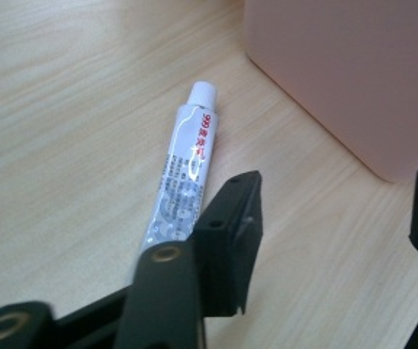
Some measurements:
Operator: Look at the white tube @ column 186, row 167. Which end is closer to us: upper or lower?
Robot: Lower
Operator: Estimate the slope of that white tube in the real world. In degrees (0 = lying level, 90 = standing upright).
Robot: 6°
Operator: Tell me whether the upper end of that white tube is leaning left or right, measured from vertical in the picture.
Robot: Right
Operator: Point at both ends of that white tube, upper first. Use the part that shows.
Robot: column 206, row 82 and column 165, row 254
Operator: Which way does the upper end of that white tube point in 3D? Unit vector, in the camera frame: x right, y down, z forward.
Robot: (0.19, -0.94, 0.28)
